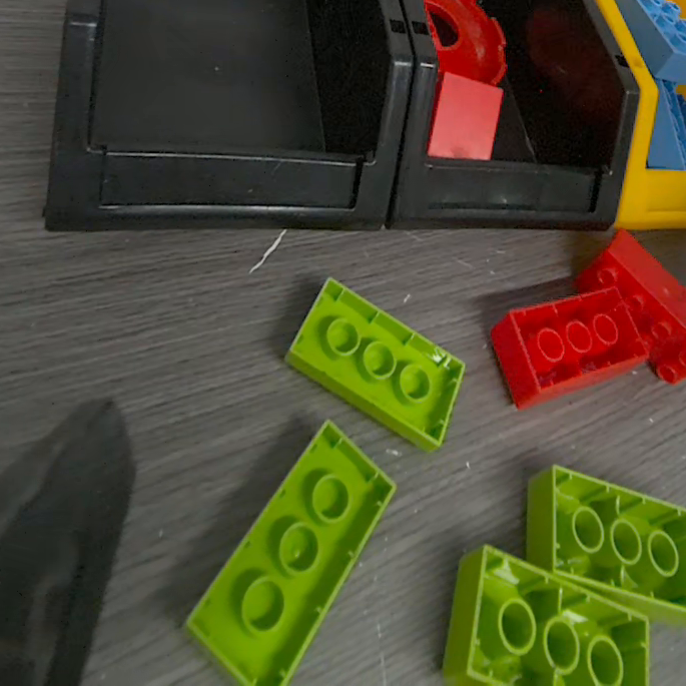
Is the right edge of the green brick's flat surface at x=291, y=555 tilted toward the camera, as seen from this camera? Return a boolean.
false
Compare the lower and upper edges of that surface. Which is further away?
the upper edge
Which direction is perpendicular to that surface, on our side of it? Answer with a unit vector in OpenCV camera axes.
x=0.30, y=-0.35, z=-0.89
